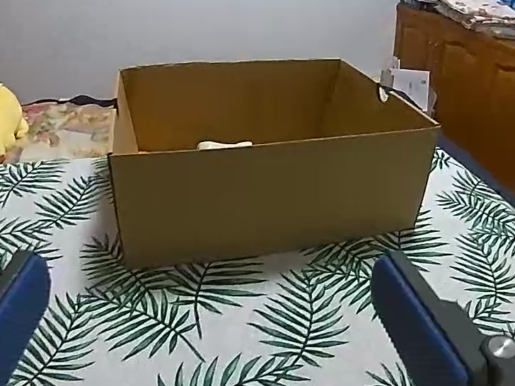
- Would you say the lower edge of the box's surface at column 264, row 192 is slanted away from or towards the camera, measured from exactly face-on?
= Away from the camera.
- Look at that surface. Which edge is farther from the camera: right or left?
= The right edge.
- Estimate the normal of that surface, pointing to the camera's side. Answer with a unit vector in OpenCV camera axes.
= [0.26, 0.57, -0.78]
